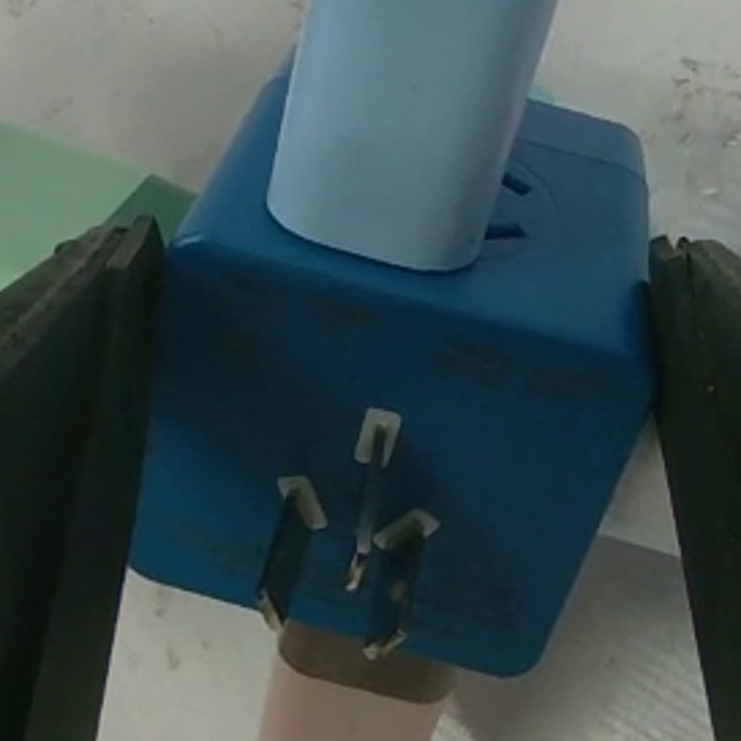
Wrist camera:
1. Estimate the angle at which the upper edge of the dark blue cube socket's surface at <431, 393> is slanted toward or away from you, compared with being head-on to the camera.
38° toward me
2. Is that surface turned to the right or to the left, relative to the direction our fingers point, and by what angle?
9° to the left
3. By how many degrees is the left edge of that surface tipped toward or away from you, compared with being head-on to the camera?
10° away from me
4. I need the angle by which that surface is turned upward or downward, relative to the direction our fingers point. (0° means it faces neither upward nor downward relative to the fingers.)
25° upward
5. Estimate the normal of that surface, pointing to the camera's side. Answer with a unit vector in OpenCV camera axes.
x=-0.19, y=0.59, z=-0.78
